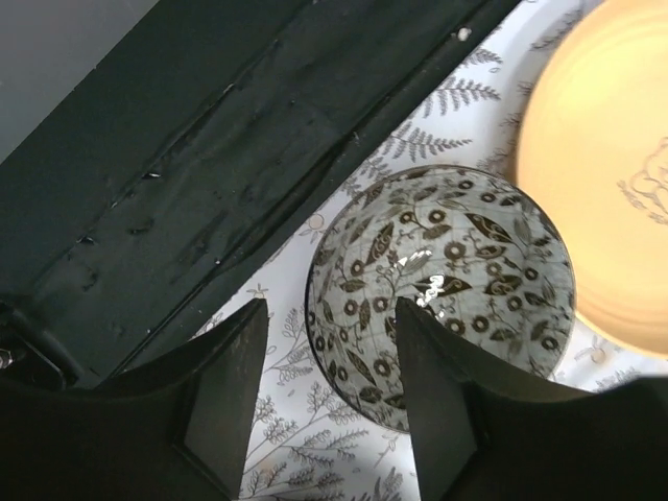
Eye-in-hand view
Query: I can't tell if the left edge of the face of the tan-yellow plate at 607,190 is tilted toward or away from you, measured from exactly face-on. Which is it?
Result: Toward
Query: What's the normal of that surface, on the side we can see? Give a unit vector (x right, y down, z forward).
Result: [0.08, 0.07, -0.99]
